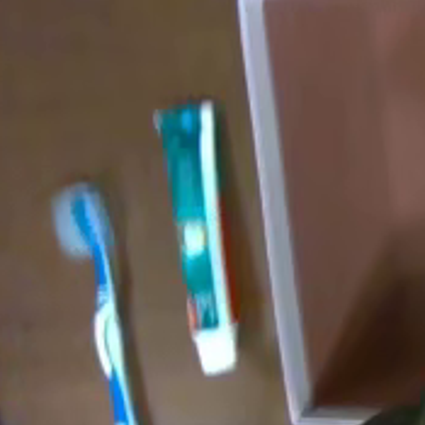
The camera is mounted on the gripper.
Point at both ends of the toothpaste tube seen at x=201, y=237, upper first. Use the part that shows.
x=184, y=103 and x=219, y=373
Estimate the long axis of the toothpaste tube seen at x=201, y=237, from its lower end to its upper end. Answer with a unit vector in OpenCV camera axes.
[-0.13, -0.99, 0.02]
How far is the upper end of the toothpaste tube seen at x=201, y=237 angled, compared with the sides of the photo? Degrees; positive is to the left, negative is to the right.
7
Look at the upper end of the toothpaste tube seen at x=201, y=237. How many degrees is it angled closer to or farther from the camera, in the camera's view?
0°.
